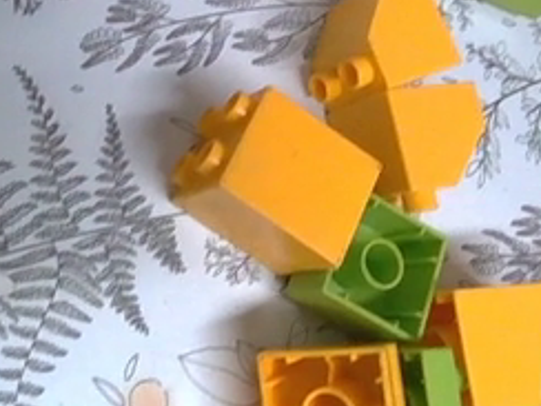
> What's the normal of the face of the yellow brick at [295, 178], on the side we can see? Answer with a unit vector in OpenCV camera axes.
x=0.47, y=-0.14, z=-0.87
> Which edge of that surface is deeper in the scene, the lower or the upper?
The upper edge
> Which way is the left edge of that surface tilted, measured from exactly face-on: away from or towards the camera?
Towards the camera
